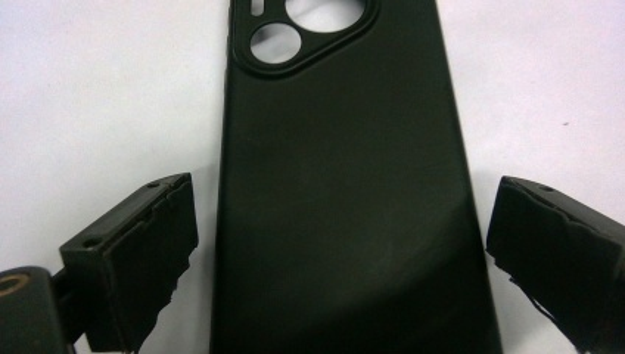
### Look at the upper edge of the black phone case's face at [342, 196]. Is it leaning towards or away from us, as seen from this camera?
away

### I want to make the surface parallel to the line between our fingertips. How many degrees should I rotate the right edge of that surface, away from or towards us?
turn it away from us by 2 degrees

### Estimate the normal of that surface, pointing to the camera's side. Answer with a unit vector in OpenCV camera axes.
x=-0.04, y=-0.26, z=-0.97

